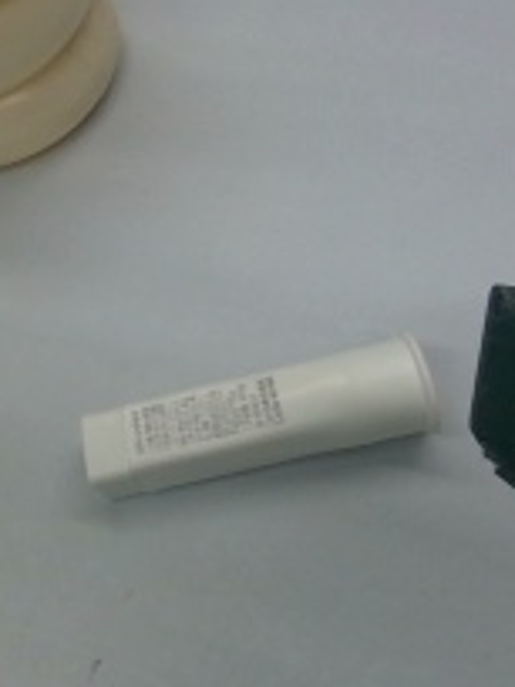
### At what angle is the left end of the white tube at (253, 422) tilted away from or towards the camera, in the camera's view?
away by 2 degrees

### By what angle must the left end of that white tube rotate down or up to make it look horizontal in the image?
turn it up by 13 degrees

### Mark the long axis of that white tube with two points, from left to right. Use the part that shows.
(85, 461) and (431, 381)

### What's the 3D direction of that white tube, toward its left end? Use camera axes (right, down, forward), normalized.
[-0.97, 0.25, 0.01]

